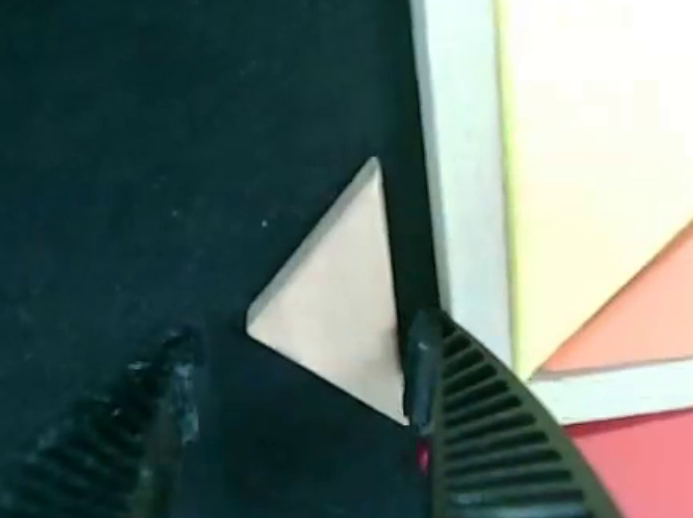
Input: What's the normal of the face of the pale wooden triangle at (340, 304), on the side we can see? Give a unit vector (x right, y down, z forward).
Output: [0.14, 0.46, -0.88]
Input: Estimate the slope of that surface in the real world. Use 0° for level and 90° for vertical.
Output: 1°.
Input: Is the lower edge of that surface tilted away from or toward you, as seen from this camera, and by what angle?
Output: 31° away from me.
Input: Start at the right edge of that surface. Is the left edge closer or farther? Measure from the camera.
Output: Closer.
